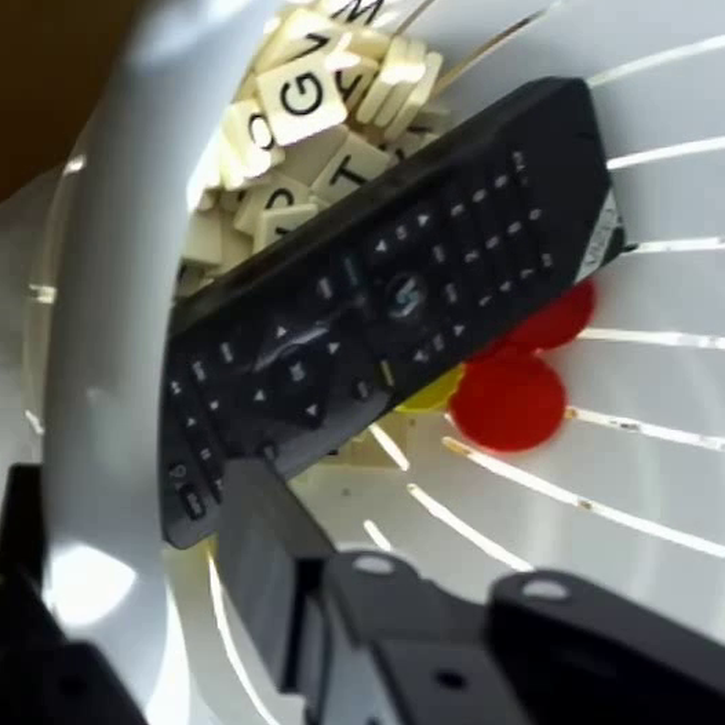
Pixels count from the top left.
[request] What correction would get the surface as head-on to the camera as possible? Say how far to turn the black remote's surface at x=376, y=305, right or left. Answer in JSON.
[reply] {"turn": "left", "degrees": 38}
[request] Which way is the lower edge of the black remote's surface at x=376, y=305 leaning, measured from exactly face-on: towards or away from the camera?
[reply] Away
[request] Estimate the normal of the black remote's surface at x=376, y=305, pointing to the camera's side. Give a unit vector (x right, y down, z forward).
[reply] x=0.61, y=0.18, z=-0.78
